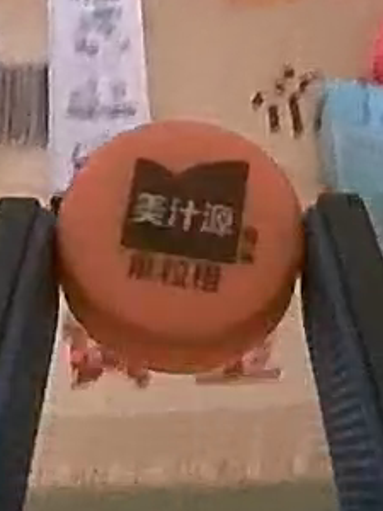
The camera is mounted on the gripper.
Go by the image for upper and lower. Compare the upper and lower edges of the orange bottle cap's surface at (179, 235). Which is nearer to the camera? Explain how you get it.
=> Normal (right, down, forward): (0.03, -0.41, -0.91)
Result: The lower edge.
